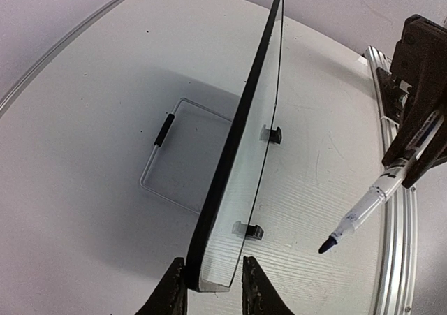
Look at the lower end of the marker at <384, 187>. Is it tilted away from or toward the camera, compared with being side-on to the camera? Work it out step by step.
Ends: lower <319, 252>; upper <439, 111>
Axis, upper to lower (right, down, forward): [-0.82, 0.55, -0.15]
Result: toward
